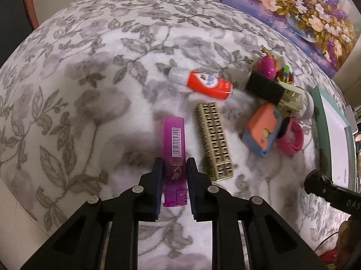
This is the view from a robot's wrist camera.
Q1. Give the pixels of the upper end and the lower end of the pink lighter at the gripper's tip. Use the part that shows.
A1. (174, 116) and (174, 206)

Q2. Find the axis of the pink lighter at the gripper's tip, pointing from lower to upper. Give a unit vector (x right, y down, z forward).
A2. x=-0.02, y=-0.97, z=0.24

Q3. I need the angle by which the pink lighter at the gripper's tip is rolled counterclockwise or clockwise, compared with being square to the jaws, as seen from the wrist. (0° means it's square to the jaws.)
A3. 0°.

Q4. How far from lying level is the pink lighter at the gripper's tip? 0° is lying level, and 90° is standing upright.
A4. 4°.

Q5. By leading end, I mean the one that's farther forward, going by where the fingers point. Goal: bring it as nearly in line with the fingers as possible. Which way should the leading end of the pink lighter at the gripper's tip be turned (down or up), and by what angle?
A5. Turn it down by 56°.

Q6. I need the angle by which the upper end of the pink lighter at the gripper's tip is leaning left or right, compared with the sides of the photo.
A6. 0°.

